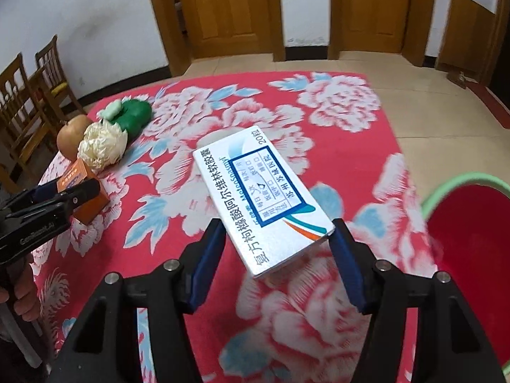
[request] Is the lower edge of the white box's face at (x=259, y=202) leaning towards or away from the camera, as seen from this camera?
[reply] towards the camera
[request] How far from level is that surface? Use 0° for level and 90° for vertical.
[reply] 7 degrees
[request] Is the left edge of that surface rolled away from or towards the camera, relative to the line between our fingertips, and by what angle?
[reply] 1 degree away from the camera
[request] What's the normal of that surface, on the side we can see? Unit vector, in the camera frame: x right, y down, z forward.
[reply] (-0.10, -0.47, -0.88)
